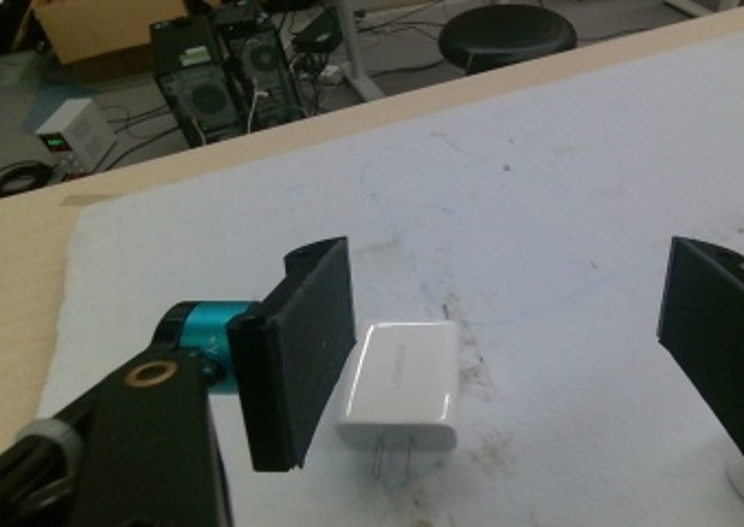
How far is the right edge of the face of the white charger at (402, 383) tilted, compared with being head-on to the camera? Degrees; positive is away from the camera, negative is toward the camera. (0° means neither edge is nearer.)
-5
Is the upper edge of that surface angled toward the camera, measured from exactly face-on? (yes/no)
No
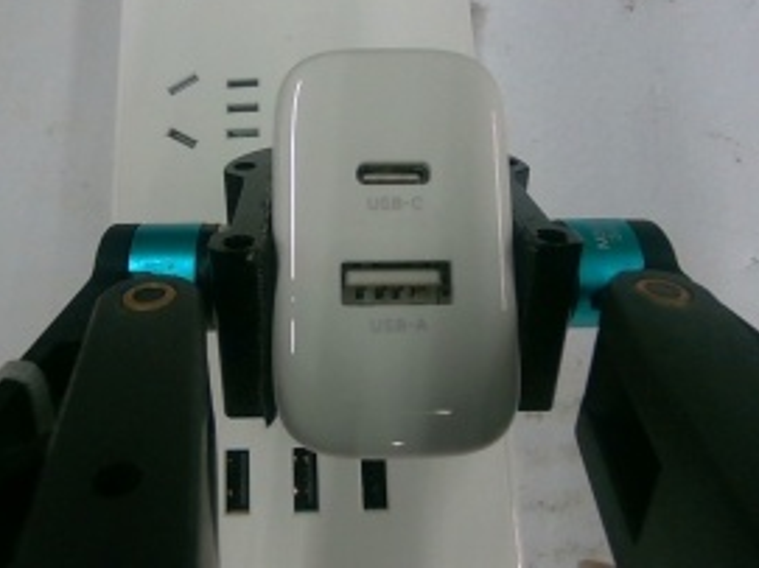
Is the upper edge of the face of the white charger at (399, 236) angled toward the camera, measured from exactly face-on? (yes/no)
No
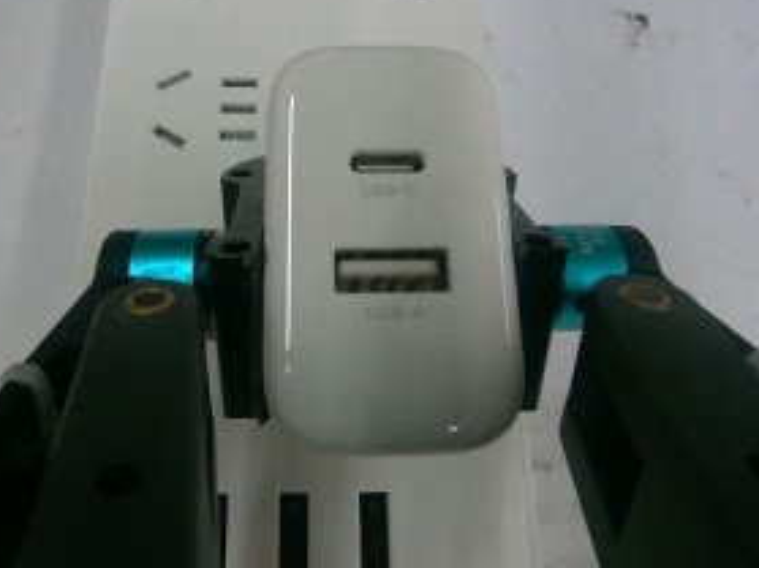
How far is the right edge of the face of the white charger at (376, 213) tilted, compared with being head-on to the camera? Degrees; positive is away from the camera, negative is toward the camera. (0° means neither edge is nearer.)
2
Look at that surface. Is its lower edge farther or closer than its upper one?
Closer
